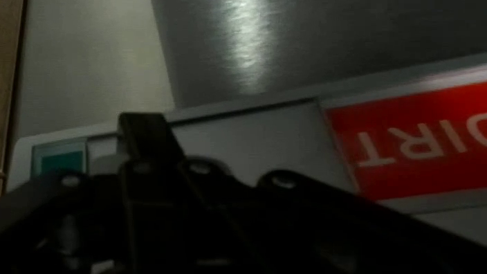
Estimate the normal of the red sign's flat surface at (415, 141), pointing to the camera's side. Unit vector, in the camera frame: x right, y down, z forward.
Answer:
(-0.02, -0.58, -0.82)
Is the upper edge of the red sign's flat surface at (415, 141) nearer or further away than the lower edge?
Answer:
Further away
